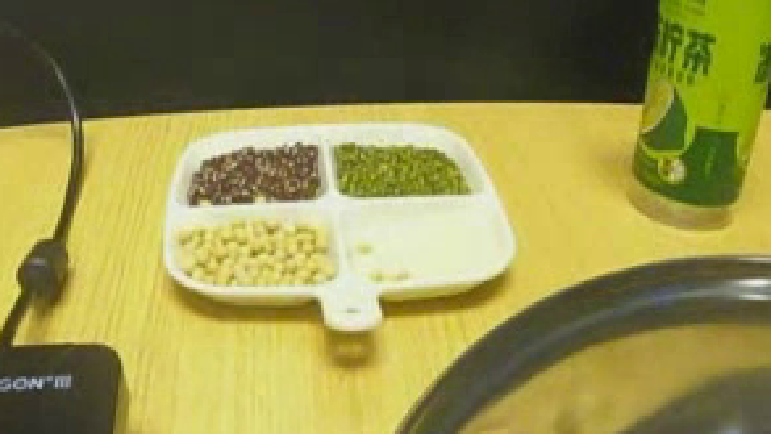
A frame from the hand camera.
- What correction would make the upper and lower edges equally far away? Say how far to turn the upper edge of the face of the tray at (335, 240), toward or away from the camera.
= turn it 56 deg toward the camera
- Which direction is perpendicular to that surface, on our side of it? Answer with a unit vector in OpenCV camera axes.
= x=-0.01, y=-0.84, z=-0.54
